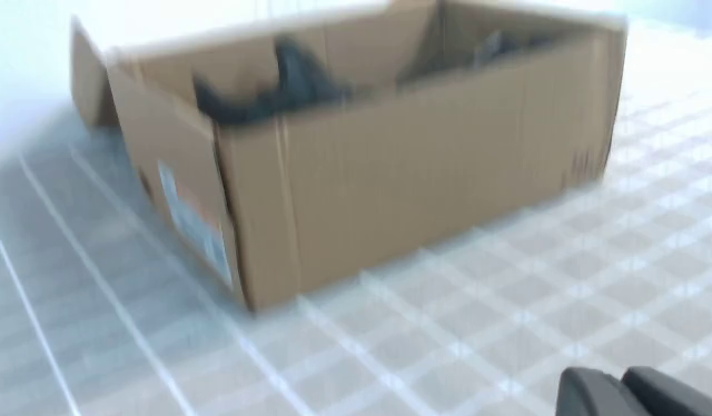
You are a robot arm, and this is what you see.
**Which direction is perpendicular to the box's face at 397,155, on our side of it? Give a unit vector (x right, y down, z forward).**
(0.55, 0.38, -0.74)

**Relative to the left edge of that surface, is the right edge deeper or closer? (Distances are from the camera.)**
deeper

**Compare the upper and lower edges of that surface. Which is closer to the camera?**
the upper edge

